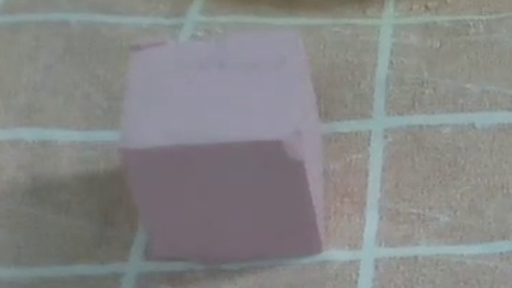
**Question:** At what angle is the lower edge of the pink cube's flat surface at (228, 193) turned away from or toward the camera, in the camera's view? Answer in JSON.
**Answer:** {"direction": "away", "degrees": 45}

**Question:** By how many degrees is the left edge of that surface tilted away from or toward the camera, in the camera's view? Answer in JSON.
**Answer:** {"direction": "away", "degrees": 8}

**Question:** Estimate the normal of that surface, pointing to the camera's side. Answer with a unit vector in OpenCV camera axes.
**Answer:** (-0.09, 0.68, -0.73)

